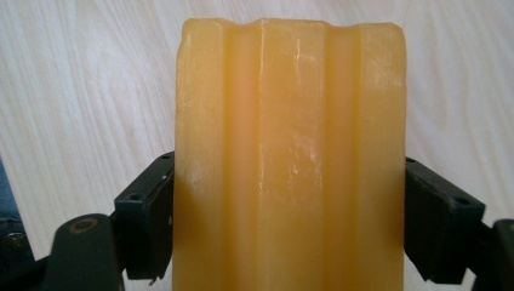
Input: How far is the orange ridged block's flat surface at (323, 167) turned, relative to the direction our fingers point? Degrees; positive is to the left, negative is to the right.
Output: -4
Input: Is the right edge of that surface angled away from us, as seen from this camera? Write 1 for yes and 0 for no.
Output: 1
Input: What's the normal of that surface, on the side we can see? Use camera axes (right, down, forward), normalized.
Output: [0.07, -0.01, -1.00]
